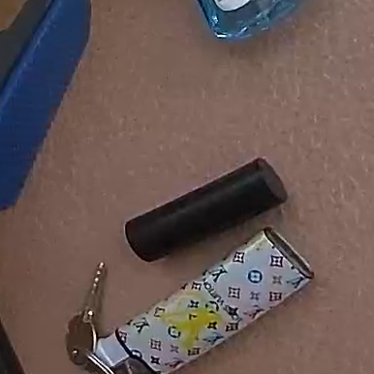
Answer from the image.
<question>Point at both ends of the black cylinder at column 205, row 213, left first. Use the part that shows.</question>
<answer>column 131, row 247 and column 277, row 175</answer>
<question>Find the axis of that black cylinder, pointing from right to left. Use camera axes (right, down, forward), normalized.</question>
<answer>[-0.82, 0.45, 0.36]</answer>
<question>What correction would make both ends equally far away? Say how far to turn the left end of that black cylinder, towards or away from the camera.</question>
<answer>turn it towards the camera by 21 deg</answer>
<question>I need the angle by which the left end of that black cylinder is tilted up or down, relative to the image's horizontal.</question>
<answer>down by 26 deg</answer>
